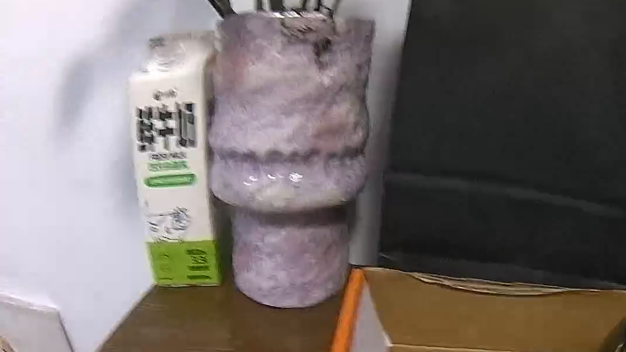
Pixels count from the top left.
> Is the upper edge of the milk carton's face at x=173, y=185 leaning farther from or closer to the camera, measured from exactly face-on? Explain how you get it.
Normal (right, down, forward): x=-0.09, y=0.29, z=-0.95
Result: Closer.
